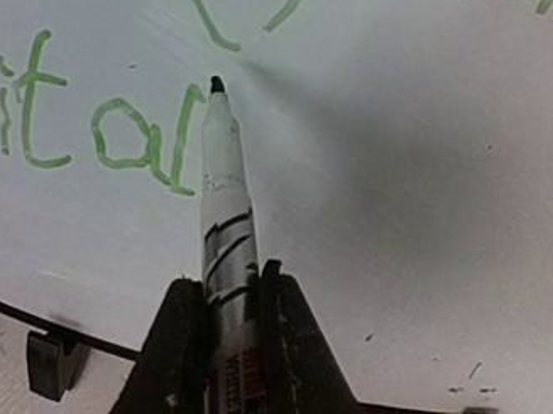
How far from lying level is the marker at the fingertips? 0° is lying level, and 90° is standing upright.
24°
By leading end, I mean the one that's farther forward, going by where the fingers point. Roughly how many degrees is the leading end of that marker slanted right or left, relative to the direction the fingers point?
left by 3°
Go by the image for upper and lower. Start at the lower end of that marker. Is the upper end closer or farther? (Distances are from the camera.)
farther
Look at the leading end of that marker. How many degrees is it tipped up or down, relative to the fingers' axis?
down by 1°
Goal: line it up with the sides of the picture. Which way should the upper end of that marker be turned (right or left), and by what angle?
turn it right by 4°
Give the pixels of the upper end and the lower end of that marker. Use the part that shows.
(219, 76) and (241, 413)
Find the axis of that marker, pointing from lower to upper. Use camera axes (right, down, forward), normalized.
[-0.11, -0.71, 0.70]
